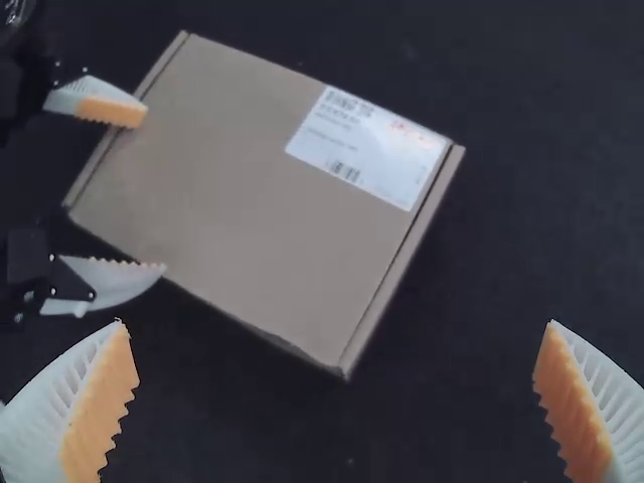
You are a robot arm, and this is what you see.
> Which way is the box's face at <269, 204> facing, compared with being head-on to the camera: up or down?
up
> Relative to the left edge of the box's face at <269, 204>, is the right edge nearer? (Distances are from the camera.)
yes
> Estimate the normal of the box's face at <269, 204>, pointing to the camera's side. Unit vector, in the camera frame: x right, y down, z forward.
[-0.11, -0.28, -0.95]
